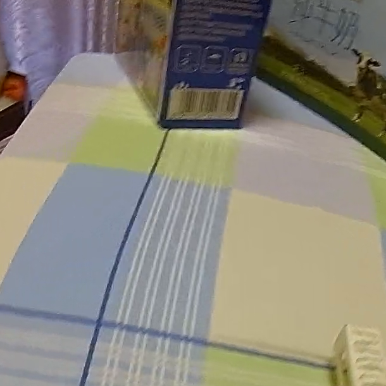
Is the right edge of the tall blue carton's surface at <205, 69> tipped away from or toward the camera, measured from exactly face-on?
Away
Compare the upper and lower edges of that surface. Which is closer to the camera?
Upper
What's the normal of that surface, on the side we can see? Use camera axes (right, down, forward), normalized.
(0.29, 0.61, -0.74)
